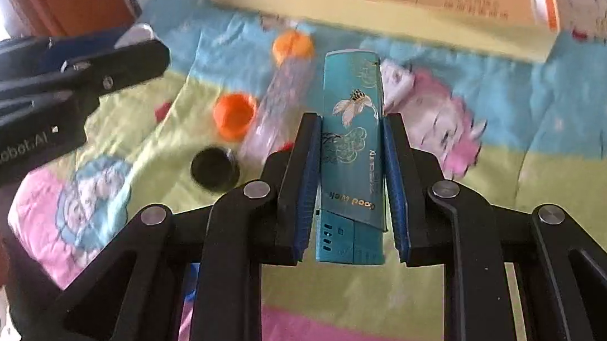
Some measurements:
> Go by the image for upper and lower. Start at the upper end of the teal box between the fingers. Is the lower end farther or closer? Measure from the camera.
Closer
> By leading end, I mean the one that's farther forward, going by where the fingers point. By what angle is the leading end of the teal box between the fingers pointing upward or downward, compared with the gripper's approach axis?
Upward by 43°
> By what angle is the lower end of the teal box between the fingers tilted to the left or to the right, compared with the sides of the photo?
0°
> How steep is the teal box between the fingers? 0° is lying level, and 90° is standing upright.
13°
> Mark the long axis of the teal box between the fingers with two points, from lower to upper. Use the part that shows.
(350, 263) and (352, 49)
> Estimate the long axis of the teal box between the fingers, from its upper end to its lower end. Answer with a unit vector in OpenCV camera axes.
[-0.06, 0.98, -0.16]
